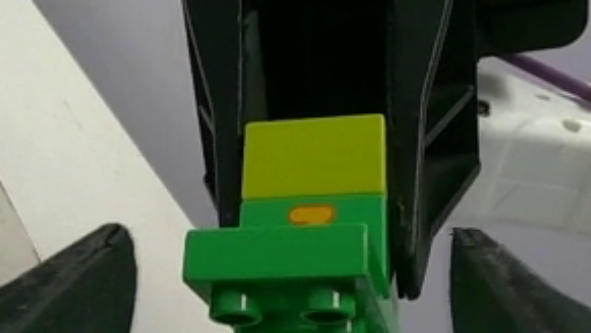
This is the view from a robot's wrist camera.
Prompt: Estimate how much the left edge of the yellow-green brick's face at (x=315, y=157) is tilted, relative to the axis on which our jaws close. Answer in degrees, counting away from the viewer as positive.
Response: 8

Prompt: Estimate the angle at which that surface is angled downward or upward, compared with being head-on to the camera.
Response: 28° up.

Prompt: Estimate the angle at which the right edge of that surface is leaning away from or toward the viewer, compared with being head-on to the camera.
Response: 10° toward.

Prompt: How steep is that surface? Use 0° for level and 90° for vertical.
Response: 68°.

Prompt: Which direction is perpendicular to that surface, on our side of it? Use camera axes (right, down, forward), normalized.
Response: [-0.18, -0.46, -0.87]

